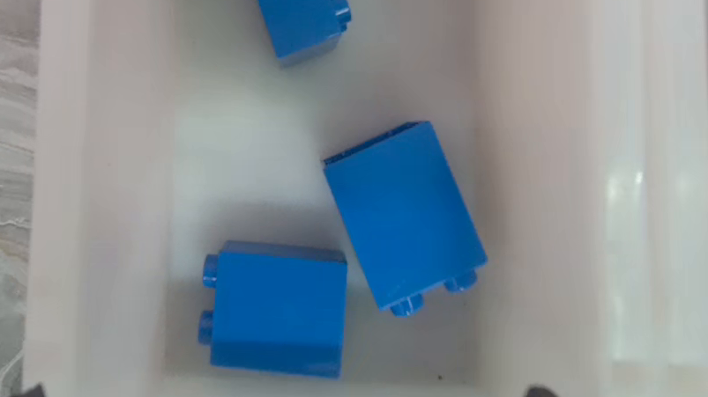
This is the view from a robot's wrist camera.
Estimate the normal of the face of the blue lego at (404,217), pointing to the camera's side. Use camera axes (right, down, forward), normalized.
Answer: [0.06, 0.10, -0.99]
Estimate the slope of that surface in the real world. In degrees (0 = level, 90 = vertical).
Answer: 1 degree
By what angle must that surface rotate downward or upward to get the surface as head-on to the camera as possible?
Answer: Turn it 7 degrees up
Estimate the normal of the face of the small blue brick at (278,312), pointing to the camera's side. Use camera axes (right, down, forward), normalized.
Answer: [0.09, 0.10, -0.99]
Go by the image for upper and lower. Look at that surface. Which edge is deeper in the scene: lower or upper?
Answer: Lower
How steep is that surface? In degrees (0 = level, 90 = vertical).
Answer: 1 degree
